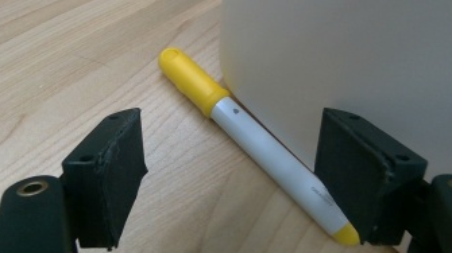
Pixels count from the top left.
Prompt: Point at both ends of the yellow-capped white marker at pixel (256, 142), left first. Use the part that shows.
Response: (163, 50) and (357, 243)

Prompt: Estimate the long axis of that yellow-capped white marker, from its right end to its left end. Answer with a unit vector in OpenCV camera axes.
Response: (-0.67, -0.68, 0.30)

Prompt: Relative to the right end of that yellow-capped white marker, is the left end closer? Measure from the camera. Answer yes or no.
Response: No.

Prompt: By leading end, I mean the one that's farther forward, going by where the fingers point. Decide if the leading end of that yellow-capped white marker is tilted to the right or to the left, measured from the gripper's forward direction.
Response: Left.

